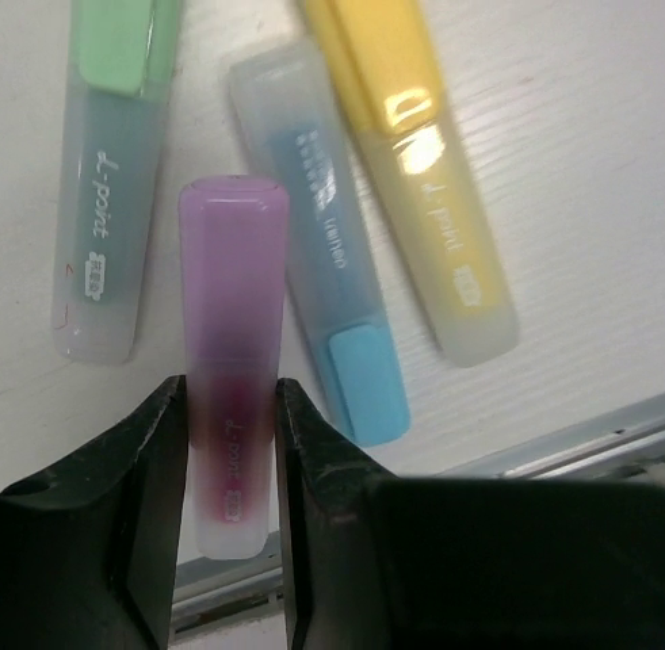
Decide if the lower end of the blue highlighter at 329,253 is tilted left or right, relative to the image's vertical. Right.
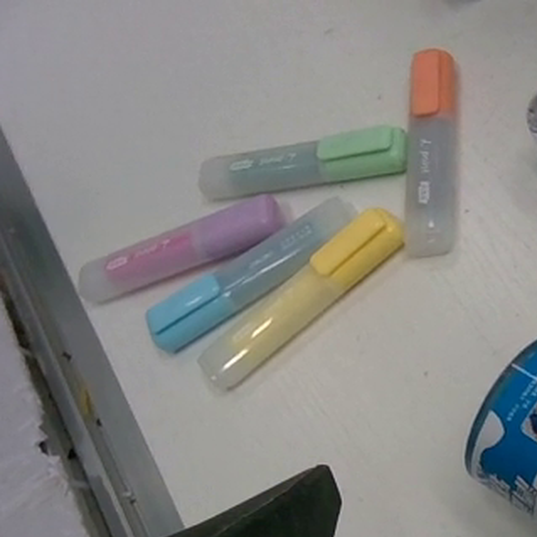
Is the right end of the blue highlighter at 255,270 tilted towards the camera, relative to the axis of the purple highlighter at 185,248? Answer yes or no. No.
